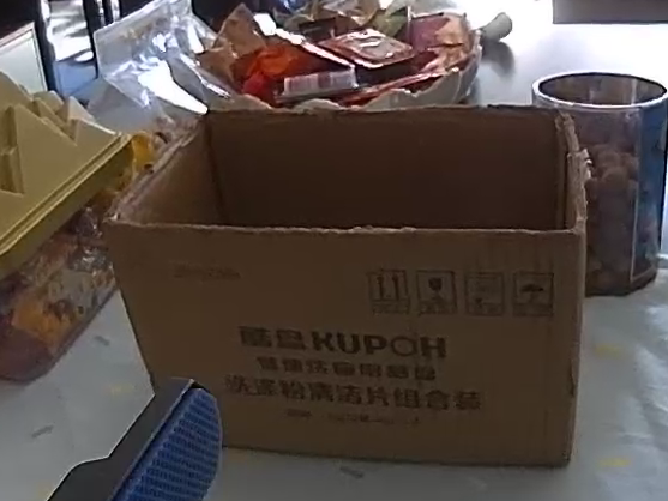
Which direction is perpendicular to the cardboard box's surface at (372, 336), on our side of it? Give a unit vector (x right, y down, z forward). x=-0.24, y=0.54, z=-0.80
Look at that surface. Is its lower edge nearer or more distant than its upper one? More distant
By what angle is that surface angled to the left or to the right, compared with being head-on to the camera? 14 deg to the left
